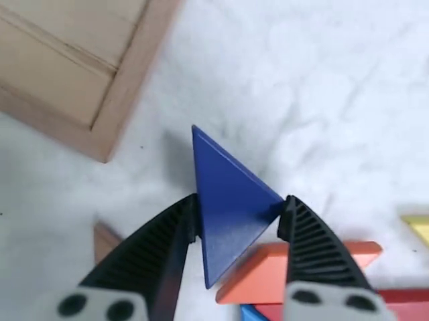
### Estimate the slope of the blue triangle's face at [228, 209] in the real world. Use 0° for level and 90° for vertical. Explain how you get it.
Normal (right, down, forward): (-0.01, 0.22, -0.98)
Up: (-0.06, 0.26, -0.96)
Result: 4 degrees.

